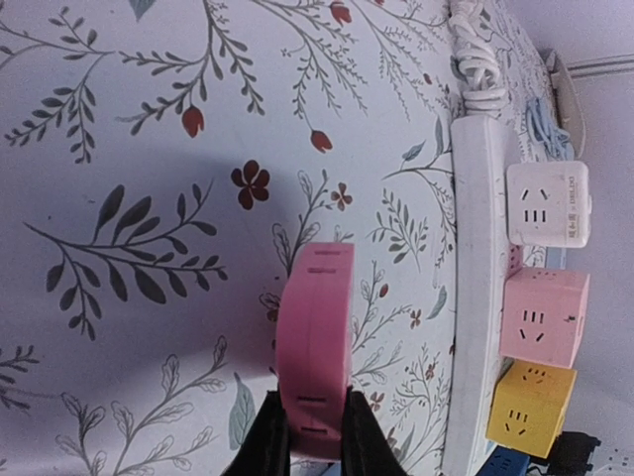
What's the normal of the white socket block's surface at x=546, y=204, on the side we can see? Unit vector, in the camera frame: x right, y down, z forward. (-0.77, 0.14, -0.63)
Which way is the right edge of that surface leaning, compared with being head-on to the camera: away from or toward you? Toward me.
